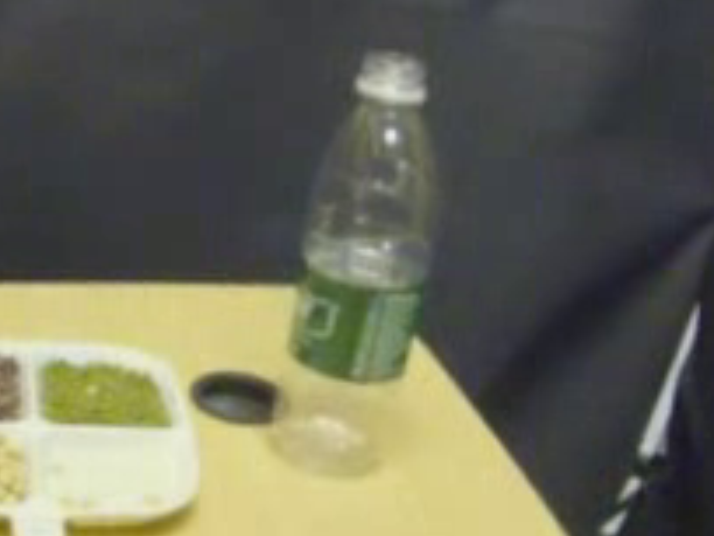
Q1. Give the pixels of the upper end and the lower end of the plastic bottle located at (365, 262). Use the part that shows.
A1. (388, 51) and (323, 472)

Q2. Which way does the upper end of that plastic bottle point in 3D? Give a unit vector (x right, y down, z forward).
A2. x=0.17, y=-0.97, z=-0.17

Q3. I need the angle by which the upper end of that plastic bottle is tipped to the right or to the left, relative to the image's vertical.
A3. 9 deg right.

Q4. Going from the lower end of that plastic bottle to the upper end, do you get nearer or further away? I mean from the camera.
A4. Nearer.

